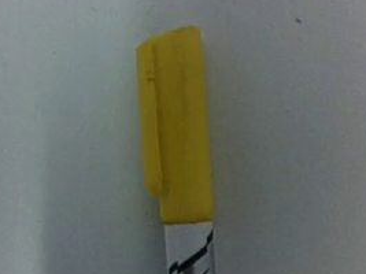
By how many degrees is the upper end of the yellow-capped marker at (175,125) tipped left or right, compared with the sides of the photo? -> Left by 5 deg.
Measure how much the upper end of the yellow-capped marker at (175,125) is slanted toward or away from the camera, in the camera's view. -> Away from the camera by 6 deg.
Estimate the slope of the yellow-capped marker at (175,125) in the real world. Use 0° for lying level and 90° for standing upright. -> 4 deg.
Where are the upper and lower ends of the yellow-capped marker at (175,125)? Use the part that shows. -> (167,28) and (185,223)
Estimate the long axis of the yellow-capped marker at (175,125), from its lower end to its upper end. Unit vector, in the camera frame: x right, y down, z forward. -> [-0.09, -0.99, 0.08]
